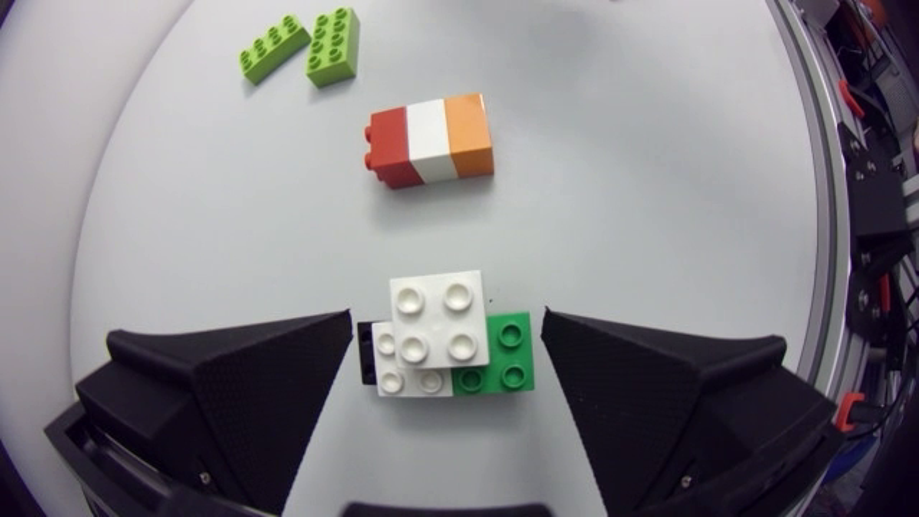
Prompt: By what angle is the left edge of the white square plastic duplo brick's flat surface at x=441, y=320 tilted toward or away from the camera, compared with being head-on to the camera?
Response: Away from the camera by 11°.

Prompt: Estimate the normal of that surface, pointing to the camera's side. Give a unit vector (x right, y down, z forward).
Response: [-0.14, -0.15, -0.98]

